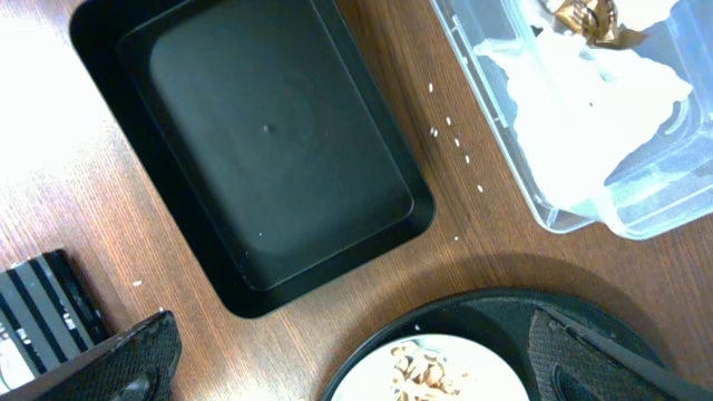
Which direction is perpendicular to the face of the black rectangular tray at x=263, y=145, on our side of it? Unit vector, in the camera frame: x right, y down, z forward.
[0.03, 0.08, -1.00]
